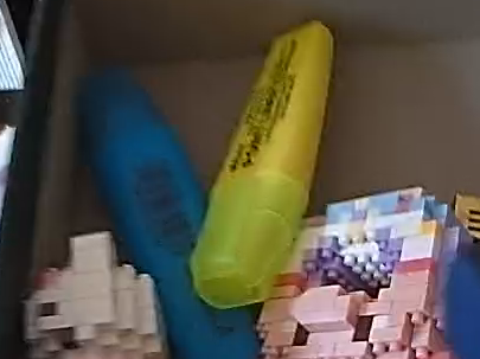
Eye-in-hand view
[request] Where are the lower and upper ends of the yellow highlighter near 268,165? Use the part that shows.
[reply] 224,309 and 308,19
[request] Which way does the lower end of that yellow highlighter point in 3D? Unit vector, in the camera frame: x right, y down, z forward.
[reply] (-0.23, 0.71, -0.67)
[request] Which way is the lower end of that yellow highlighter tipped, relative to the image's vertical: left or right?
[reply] Left.
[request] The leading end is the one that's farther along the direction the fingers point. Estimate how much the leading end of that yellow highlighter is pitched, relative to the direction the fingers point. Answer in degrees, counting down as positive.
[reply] -22
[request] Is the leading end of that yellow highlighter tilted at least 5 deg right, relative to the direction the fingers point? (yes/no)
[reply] Yes.
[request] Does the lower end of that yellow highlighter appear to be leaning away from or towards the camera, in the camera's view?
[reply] Towards.
